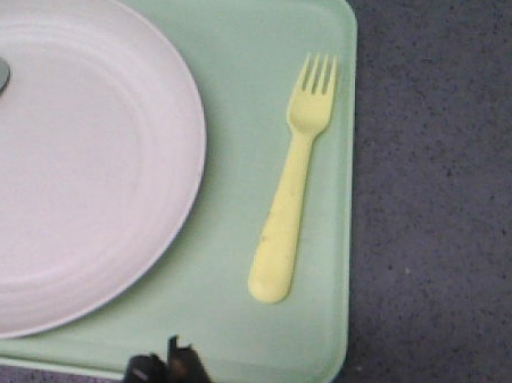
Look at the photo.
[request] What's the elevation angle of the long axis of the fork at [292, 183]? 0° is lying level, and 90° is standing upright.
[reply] 2 degrees
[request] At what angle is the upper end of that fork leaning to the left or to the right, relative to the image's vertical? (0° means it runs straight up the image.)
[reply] Right by 13 degrees
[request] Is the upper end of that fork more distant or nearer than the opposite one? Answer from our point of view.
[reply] More distant
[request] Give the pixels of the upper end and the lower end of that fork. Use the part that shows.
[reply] [323, 54] and [264, 302]
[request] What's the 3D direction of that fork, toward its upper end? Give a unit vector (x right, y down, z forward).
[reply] [0.21, -0.85, 0.48]
